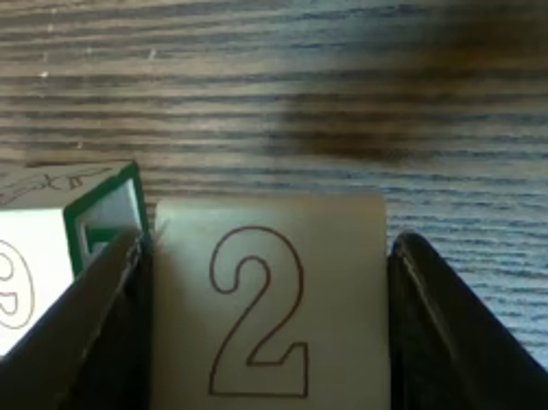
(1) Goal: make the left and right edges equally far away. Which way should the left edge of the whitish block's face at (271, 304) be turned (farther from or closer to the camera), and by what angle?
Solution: turn it 1 degree closer to the camera
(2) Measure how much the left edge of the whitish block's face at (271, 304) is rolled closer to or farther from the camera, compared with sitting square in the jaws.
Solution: 1 degree farther
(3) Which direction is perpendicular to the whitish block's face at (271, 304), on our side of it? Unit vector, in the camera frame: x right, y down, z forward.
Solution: x=-0.02, y=-0.13, z=-0.99
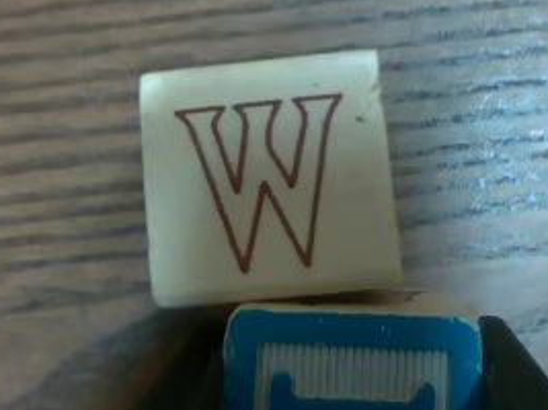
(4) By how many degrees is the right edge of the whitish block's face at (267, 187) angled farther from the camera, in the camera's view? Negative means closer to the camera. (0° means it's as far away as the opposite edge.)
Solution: -8
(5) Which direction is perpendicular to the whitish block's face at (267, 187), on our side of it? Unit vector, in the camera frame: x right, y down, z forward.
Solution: x=-0.13, y=-0.01, z=-0.99
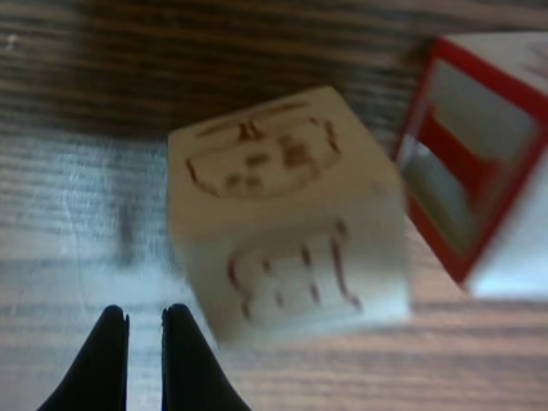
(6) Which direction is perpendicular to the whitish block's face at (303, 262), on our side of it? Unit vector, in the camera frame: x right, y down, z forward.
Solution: x=0.19, y=0.54, z=-0.82
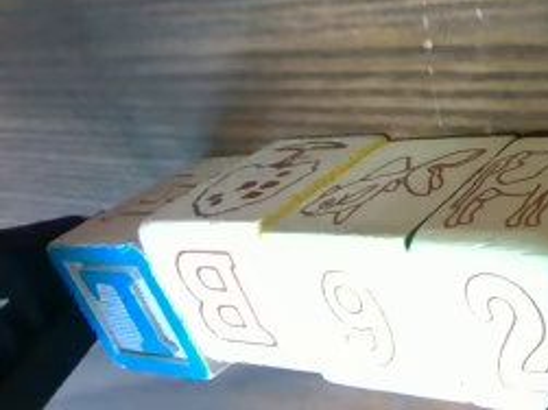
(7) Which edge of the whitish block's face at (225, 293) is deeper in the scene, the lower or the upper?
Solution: lower
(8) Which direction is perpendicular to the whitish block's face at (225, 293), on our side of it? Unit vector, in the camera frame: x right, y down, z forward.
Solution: x=-0.71, y=0.48, z=-0.51
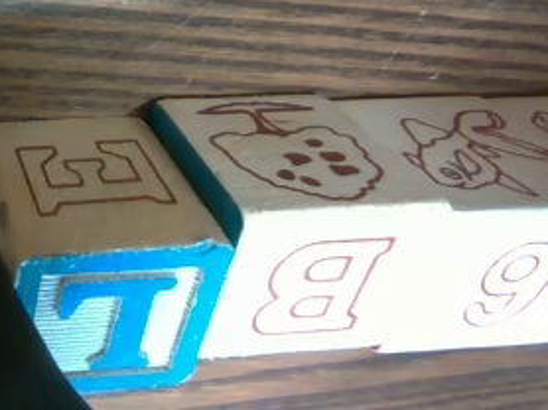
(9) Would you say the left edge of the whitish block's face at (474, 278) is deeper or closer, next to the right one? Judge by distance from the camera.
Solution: closer
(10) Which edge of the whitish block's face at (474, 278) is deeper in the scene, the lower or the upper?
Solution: lower
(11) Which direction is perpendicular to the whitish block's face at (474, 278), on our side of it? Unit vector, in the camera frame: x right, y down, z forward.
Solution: x=0.50, y=0.59, z=-0.63
